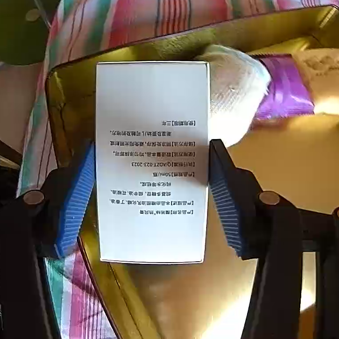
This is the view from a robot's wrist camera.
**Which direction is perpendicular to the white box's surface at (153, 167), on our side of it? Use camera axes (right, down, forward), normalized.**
[0.10, 0.10, -0.99]

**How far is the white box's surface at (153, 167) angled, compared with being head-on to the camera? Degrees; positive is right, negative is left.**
3

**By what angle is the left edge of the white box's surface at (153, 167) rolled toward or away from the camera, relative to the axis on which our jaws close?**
2° toward

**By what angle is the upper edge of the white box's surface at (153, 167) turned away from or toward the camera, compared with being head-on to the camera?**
5° toward

